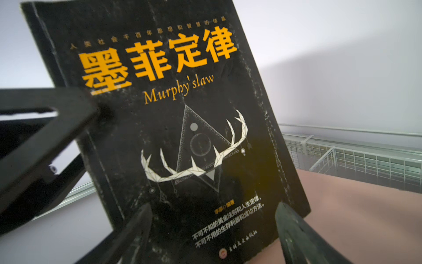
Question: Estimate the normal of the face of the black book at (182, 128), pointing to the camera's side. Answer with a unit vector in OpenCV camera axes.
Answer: (0.28, -0.03, -0.96)

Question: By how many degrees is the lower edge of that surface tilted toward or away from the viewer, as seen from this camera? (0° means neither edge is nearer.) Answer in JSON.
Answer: {"direction": "toward", "degrees": 3}

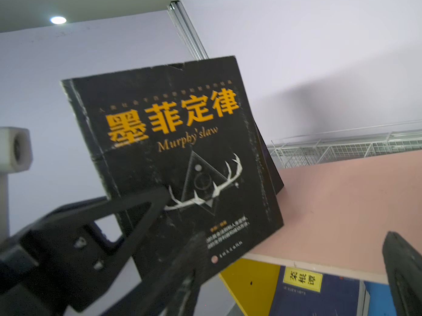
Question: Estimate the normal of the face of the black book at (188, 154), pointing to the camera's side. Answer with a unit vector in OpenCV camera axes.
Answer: (0.19, 0.06, -0.98)

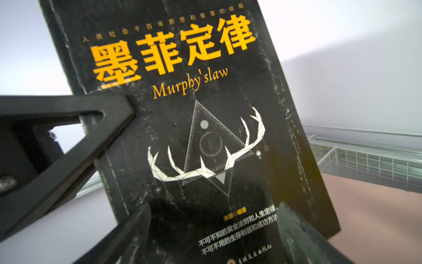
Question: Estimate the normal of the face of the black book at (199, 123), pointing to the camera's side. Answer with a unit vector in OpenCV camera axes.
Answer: (0.17, -0.04, -0.98)

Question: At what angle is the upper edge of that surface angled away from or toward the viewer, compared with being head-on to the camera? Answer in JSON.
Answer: {"direction": "away", "degrees": 6}

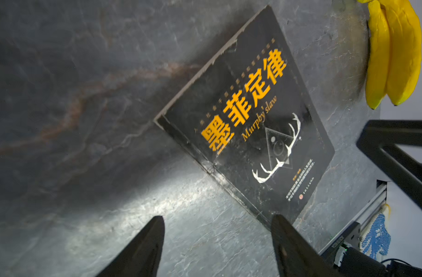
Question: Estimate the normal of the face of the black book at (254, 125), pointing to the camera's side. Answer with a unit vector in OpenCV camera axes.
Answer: (0.43, 0.14, -0.89)

